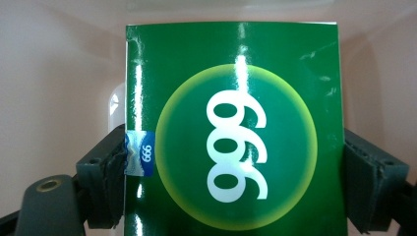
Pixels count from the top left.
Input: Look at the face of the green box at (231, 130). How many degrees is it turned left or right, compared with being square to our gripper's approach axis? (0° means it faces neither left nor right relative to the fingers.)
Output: 1 deg left
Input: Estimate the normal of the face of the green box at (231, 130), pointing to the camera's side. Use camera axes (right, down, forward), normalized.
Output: [-0.01, -0.04, -1.00]
